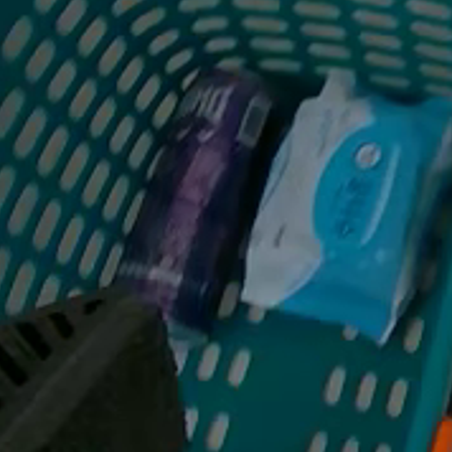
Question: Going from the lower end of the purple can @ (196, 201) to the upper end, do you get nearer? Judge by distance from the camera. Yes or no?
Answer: No.

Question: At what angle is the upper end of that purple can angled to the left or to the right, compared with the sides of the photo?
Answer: Right by 16 degrees.

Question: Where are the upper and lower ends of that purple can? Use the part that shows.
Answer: (235, 71) and (157, 335)

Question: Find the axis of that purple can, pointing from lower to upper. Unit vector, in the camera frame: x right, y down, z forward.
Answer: [0.25, -0.93, 0.28]

